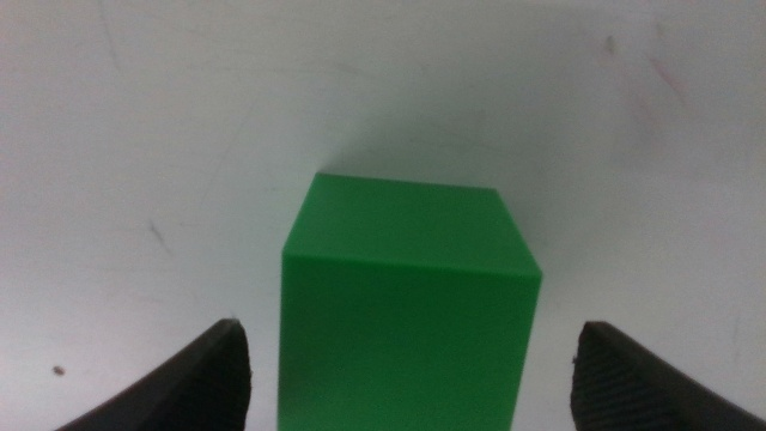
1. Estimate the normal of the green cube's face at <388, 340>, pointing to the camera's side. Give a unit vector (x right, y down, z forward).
x=0.02, y=0.35, z=-0.94
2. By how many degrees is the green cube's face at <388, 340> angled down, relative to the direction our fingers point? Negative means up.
0
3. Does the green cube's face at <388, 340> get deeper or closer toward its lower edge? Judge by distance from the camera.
Deeper.
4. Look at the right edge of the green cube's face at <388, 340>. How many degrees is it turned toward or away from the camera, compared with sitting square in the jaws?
Away by 1 deg.
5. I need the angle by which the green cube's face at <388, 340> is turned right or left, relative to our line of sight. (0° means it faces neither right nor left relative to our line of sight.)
Right by 2 deg.
